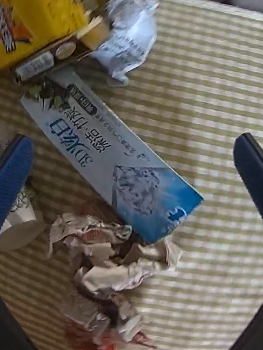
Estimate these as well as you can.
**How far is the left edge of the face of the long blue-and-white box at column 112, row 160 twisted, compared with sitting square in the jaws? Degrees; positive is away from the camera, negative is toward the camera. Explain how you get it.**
Normal (right, down, forward): (-0.06, -0.03, -1.00)
Line between the fingertips: (1.00, 0.00, -0.01)
Result: 3

